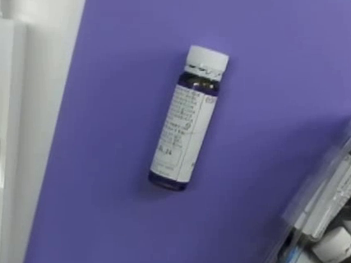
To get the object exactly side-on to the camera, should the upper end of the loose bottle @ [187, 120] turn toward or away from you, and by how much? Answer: Turn it away from me by 6 degrees.
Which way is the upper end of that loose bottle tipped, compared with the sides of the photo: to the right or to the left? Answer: To the right.
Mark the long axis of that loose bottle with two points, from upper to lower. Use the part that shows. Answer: [209, 48] and [166, 187]
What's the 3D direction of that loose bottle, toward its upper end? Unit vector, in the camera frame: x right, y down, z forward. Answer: (0.29, -0.95, -0.13)
